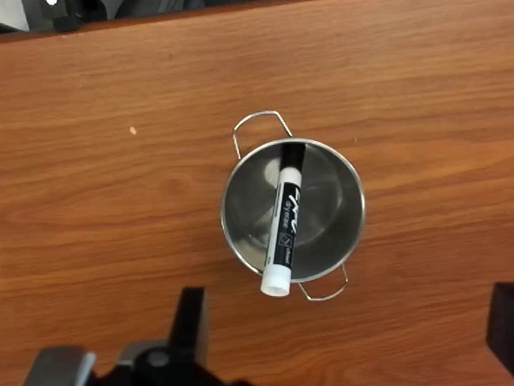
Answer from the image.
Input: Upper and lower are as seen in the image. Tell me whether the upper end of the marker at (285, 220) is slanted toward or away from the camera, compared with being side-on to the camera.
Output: away
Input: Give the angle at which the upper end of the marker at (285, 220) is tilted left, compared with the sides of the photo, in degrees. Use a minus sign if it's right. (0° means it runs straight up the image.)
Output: -6
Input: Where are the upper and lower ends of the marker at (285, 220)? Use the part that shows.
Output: (293, 142) and (276, 297)
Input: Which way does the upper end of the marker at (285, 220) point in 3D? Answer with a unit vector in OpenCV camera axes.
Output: x=0.11, y=-0.79, z=0.60
